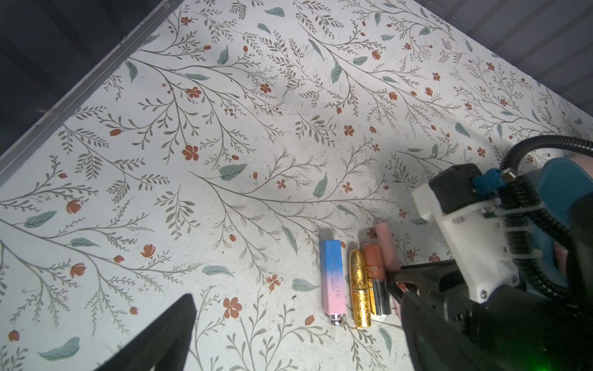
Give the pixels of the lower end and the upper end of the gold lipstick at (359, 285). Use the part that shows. (364, 327) and (354, 249)
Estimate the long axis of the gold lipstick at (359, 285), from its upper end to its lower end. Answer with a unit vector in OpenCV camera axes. (0.07, 0.97, -0.23)
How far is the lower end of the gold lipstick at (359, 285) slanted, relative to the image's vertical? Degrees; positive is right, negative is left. 7
